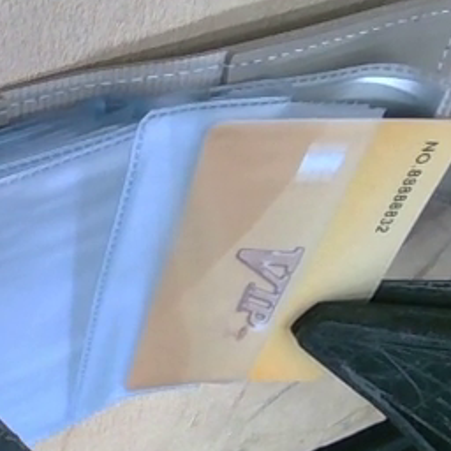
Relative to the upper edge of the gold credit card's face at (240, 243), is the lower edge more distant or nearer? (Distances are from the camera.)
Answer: More distant.
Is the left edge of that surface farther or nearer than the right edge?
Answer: Nearer.
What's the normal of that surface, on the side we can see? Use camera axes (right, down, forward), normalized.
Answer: [0.32, 0.66, -0.68]
